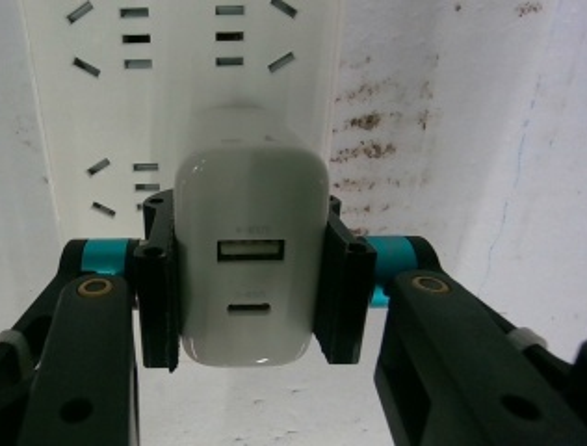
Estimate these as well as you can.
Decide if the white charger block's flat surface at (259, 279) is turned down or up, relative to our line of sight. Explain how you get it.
Normal (right, down, forward): x=0.24, y=0.33, z=-0.91
Result: down
